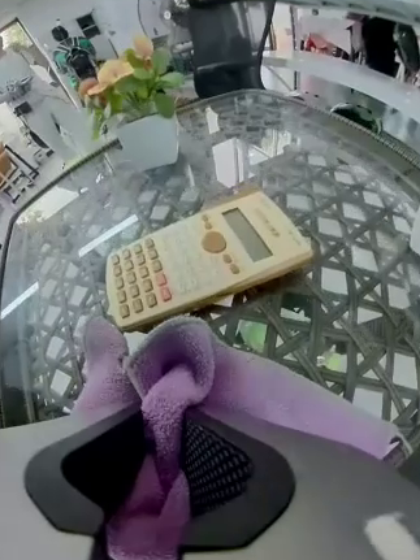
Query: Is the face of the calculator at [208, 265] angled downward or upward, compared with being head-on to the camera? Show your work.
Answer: Normal (right, down, forward): (-0.10, -0.47, -0.88)
Result: upward
